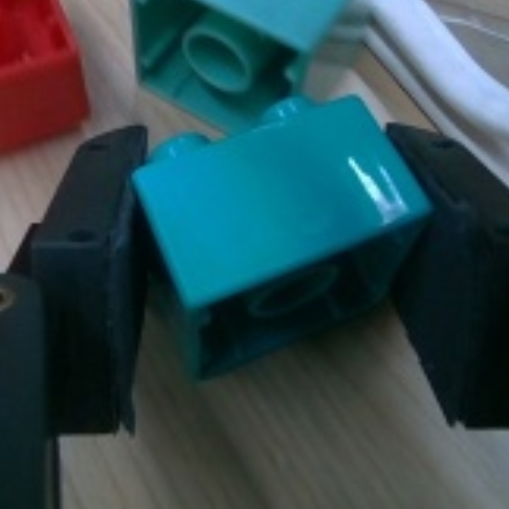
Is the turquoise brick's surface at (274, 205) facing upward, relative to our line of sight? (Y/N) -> Y
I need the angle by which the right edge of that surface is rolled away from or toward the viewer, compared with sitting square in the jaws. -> 0 deg
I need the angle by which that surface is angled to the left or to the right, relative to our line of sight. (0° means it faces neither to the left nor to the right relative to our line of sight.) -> right by 6 deg
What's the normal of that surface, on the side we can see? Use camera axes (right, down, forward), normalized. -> x=0.07, y=-0.41, z=-0.91
